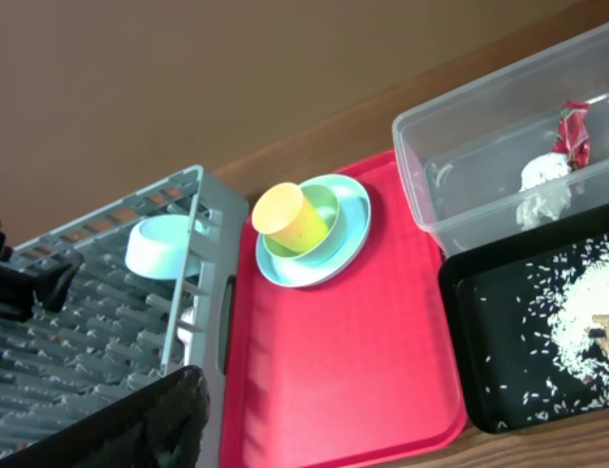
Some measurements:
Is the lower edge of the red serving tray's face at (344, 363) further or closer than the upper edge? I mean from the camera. Closer
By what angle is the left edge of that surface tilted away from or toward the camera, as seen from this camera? Away by 30 degrees
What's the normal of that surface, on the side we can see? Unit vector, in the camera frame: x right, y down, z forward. x=-0.53, y=-0.51, z=-0.68
